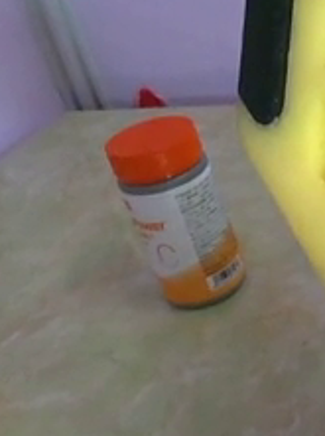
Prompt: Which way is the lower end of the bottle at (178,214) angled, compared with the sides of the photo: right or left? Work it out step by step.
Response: Ends: lower (215,302); upper (139,122)
Result: Right

